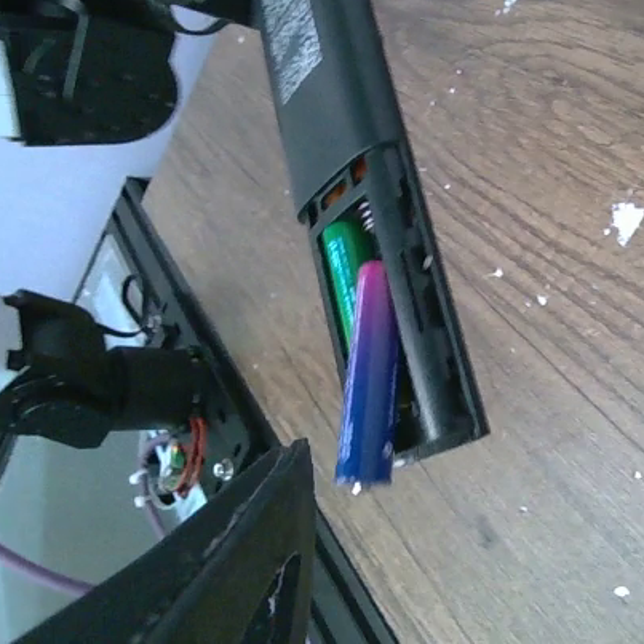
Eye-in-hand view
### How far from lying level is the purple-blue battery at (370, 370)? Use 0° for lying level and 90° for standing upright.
7°

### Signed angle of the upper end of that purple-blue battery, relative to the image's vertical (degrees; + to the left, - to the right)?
-4

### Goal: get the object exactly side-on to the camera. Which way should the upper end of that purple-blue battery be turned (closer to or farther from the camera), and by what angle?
turn it closer to the camera by 12°

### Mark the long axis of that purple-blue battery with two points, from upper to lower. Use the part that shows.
(378, 261) and (362, 486)

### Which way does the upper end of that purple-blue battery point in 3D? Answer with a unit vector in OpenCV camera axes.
[0.08, -0.96, 0.26]

